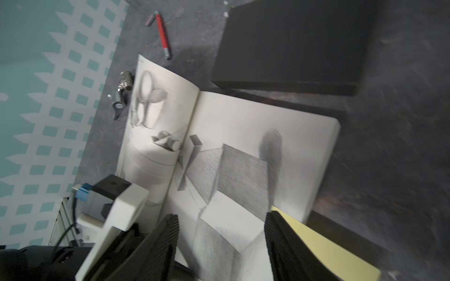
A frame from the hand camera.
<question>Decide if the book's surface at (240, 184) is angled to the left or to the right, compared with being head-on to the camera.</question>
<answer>Left.</answer>
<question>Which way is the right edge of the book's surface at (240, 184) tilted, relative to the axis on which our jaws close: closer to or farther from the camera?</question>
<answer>Closer.</answer>
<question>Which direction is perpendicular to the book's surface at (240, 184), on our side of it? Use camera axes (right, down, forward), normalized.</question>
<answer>(-0.52, -0.16, -0.84)</answer>
